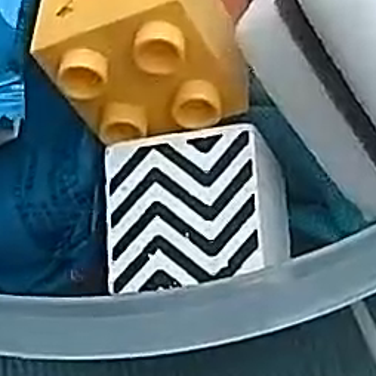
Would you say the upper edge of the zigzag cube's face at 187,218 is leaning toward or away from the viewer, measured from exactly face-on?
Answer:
Away.
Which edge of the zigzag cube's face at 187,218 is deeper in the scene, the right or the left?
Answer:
Left.
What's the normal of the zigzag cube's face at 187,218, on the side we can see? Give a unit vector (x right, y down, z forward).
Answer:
(-0.24, -0.30, -0.92)
